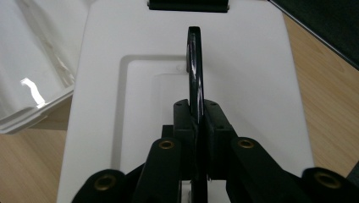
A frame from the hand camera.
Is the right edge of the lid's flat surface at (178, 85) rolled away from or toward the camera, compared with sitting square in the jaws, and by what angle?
3 degrees away
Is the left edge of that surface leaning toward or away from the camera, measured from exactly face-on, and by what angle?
3 degrees toward
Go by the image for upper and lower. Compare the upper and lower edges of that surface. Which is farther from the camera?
upper
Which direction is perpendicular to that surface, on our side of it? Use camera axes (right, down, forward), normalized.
(0.06, -0.23, -0.97)
